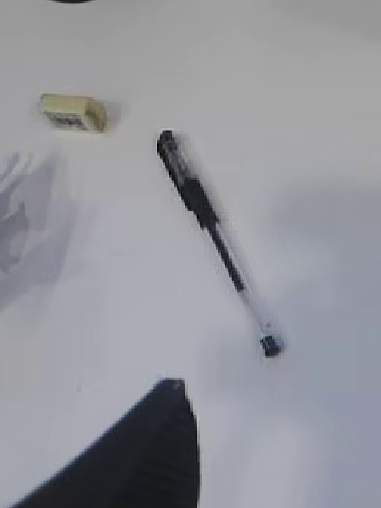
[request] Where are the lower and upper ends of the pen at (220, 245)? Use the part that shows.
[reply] (278, 354) and (160, 133)
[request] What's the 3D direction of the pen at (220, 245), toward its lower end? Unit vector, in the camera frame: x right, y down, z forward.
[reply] (0.40, 0.81, -0.42)
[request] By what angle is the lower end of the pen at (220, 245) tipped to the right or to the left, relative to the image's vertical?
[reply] 28° right
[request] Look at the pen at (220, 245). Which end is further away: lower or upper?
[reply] upper
